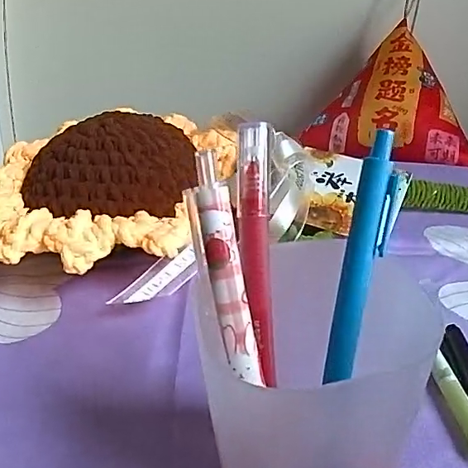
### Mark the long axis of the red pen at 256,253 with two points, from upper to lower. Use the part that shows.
251,122 and 268,386

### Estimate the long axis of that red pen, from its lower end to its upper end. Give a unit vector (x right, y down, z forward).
x=-0.09, y=-1.00, z=-0.03

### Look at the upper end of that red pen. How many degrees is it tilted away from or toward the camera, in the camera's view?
4° toward the camera.

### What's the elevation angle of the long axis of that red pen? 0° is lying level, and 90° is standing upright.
62°.

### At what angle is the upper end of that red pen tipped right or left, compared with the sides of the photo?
4° left.

